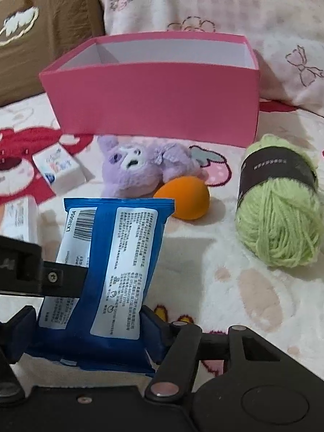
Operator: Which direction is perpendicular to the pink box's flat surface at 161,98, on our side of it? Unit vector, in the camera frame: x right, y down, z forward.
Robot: (-0.25, 0.75, -0.62)
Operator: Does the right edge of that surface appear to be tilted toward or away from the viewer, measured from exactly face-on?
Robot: toward the viewer
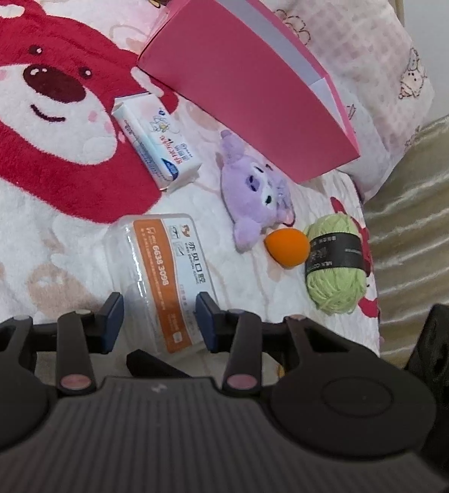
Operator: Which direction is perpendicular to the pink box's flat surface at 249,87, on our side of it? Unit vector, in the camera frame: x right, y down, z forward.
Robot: (-0.09, 0.92, -0.39)
